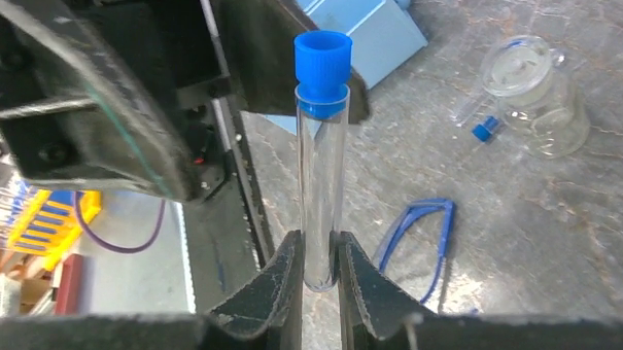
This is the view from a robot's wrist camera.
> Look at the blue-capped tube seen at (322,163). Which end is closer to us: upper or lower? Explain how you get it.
Ends: lower (319,290); upper (324,31)
Axis, upper to lower (right, down, forward): [0.00, 0.78, 0.62]
Result: The upper end
